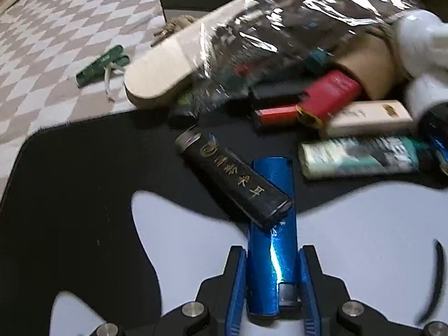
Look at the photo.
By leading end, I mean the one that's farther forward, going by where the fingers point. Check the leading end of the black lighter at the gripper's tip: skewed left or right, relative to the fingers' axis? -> left
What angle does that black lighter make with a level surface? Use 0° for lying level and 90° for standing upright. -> 6°
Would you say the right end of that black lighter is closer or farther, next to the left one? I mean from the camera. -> closer
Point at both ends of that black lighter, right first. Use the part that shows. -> x=282, y=221 and x=182, y=132
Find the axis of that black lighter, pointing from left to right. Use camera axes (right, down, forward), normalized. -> (0.59, 0.52, -0.61)
